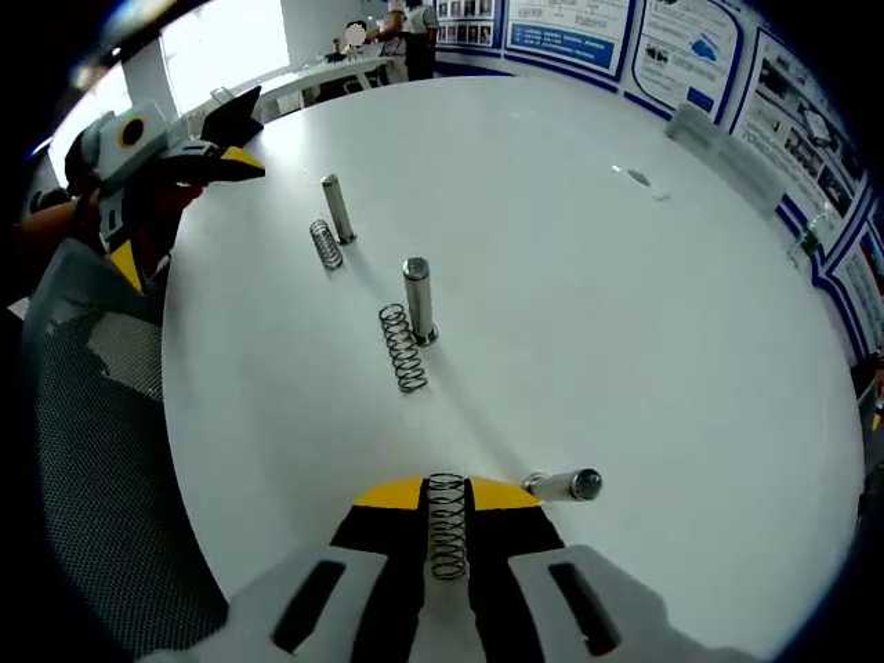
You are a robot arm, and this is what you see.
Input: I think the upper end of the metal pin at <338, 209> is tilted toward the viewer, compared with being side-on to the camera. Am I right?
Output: Yes.
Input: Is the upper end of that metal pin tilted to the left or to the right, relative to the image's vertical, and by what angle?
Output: 16 degrees left.
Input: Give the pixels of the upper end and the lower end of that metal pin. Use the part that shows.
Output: <328, 175> and <348, 243>
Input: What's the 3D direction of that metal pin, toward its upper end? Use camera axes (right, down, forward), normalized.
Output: [0.01, -0.49, -0.87]
